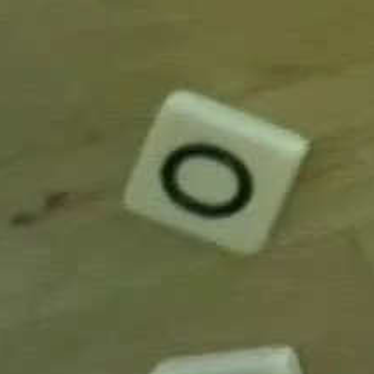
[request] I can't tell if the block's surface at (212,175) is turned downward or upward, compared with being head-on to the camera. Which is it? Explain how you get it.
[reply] Normal (right, down, forward): (-0.42, 0.37, -0.83)
Result: downward
